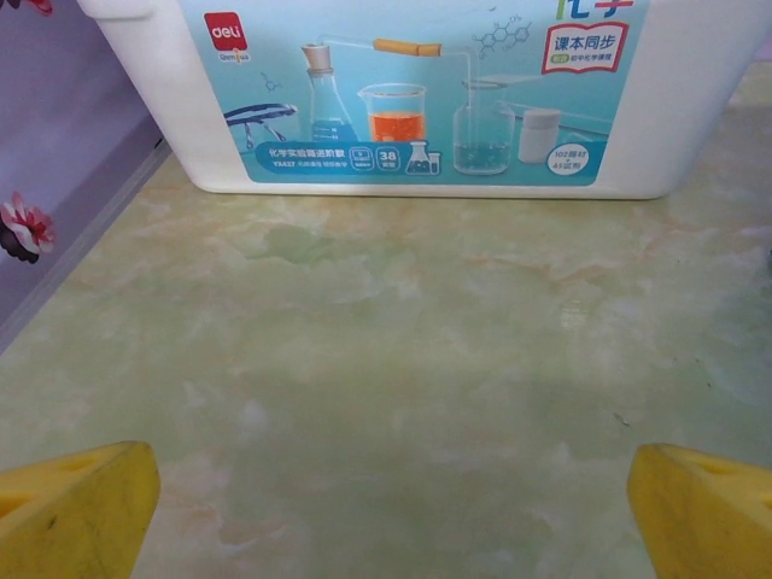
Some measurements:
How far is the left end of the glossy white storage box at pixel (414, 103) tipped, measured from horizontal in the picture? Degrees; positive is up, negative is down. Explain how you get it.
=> Ends: left (102, 108); right (750, 101)
Result: -1
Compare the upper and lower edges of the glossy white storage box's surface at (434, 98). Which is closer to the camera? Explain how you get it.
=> Normal (right, down, forward): (-0.14, 0.80, -0.58)
Result: the upper edge
